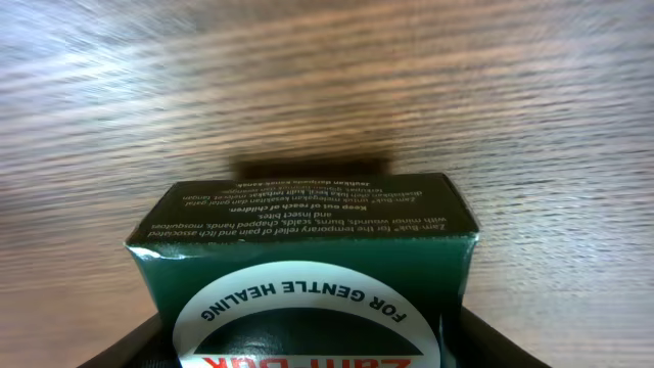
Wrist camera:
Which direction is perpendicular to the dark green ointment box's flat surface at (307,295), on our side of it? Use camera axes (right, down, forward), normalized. (-0.02, 0.41, -0.91)
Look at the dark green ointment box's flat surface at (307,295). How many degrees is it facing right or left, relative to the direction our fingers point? left by 1°
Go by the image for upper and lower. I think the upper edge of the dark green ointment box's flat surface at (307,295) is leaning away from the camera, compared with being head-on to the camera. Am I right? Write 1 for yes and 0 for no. 0
